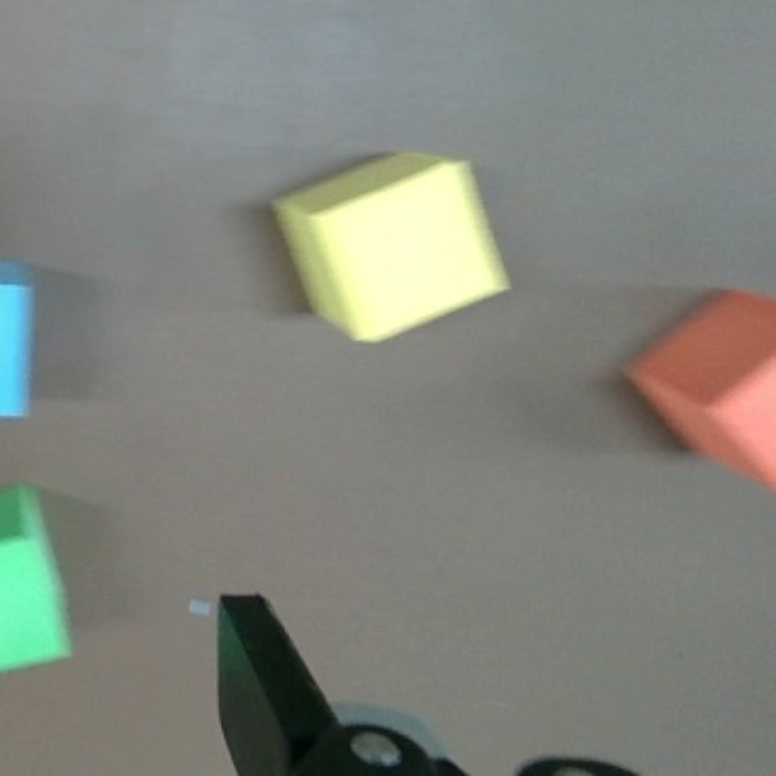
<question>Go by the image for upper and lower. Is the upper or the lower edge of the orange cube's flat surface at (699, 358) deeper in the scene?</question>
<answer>Upper</answer>
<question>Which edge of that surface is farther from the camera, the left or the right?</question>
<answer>Left</answer>
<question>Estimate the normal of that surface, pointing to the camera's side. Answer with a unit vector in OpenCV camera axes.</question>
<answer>x=-0.55, y=-0.67, z=-0.50</answer>
